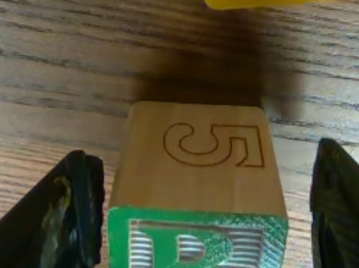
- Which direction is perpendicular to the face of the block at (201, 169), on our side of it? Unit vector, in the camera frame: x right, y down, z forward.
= (0.01, -0.70, -0.71)
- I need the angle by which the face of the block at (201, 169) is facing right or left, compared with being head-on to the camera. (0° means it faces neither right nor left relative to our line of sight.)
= 3 degrees right
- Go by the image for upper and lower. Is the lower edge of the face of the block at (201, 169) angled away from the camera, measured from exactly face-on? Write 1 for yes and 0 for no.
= 0
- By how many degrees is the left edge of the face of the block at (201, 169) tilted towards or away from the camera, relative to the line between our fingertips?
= 1 degree towards
